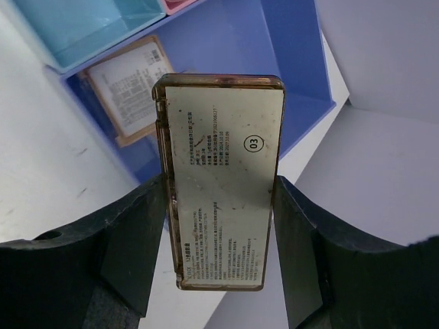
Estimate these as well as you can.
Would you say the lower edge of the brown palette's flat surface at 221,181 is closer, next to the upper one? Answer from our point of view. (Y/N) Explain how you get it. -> Normal (right, down, forward): [-0.03, 0.56, -0.83]
Result: N
